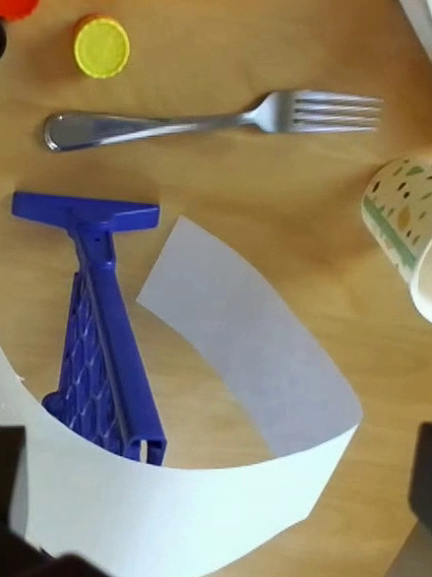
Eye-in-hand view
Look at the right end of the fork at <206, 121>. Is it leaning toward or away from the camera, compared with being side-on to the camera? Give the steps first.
Ends: right <382, 104>; left <44, 137>
Axis, left to right (right, down, forward): [0.97, -0.10, 0.22]
Result: away
